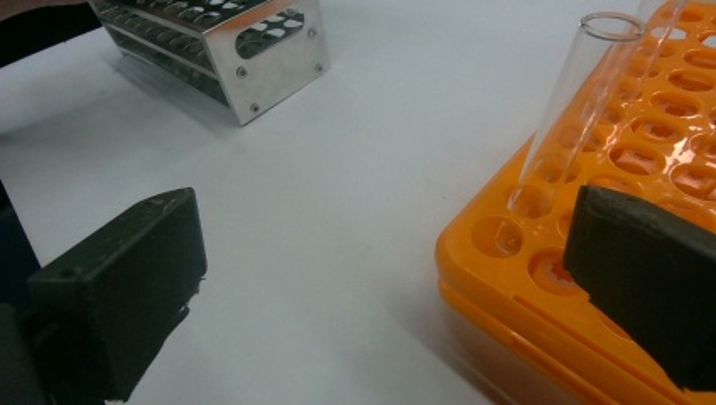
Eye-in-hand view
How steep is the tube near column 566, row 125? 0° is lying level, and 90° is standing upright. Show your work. Ends: upper column 617, row 13; lower column 524, row 217
Axis, lower to upper (right, down, forward): x=-0.06, y=-0.64, z=-0.76
Up: x=-0.14, y=-0.65, z=-0.75
Result: 86°
